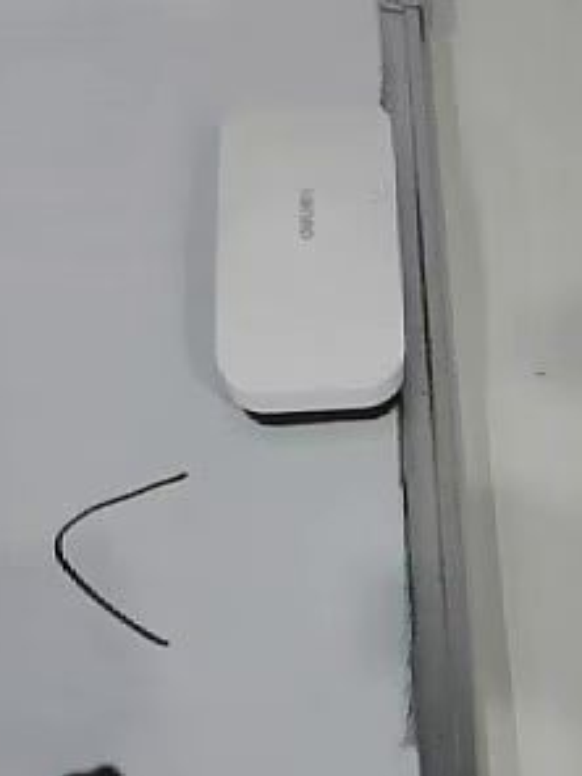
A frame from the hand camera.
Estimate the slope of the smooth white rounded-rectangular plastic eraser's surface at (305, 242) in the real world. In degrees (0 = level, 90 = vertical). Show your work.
Normal (right, down, forward): (-0.13, -0.61, -0.78)
Up: (-0.08, -0.61, -0.79)
Result: 3 deg
